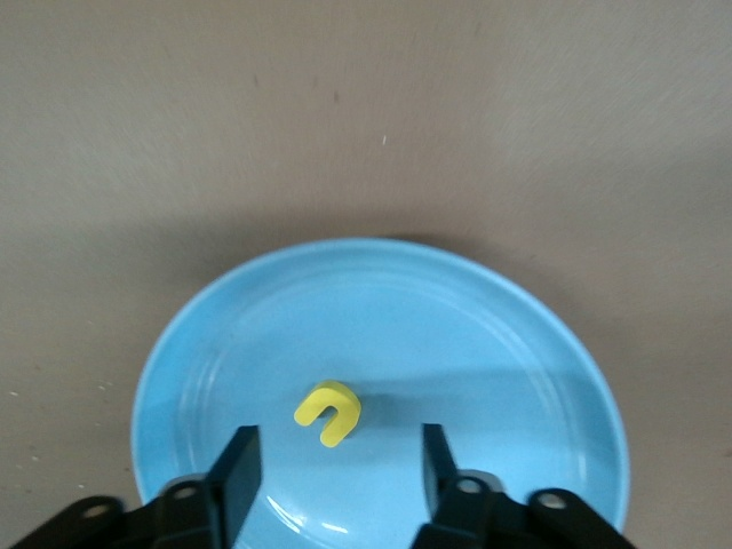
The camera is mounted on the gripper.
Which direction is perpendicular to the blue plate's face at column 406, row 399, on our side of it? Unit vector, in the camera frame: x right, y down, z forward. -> x=-0.12, y=0.24, z=-0.96
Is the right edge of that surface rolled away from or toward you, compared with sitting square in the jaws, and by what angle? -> toward me by 6°
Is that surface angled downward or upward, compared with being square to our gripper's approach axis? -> downward
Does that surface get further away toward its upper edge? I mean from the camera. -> no
